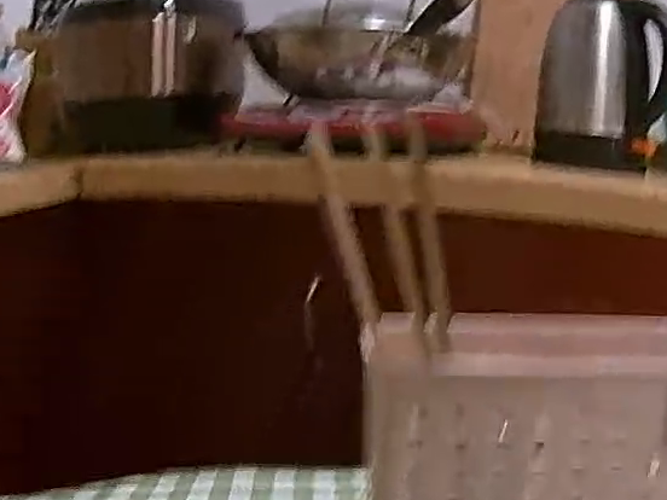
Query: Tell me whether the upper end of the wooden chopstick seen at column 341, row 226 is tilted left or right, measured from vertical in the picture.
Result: left
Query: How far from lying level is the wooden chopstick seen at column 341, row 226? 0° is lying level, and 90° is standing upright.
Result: 67 deg
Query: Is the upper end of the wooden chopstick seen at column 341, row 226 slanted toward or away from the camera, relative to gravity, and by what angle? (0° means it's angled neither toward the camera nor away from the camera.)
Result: away from the camera by 14 deg
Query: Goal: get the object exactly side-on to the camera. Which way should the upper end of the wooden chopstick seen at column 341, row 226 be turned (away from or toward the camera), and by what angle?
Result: turn it toward the camera by 5 deg
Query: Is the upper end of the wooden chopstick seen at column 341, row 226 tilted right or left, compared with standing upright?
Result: left
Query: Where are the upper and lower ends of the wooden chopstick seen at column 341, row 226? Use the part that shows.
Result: column 311, row 124 and column 373, row 328
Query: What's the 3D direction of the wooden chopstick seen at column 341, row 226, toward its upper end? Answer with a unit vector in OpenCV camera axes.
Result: x=-0.30, y=-0.95, z=0.06
